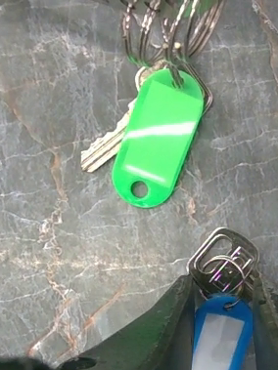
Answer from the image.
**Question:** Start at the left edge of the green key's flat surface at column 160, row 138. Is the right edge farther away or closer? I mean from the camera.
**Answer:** closer

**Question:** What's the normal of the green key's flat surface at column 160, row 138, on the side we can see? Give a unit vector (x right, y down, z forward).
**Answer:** x=-0.22, y=0.03, z=-0.97

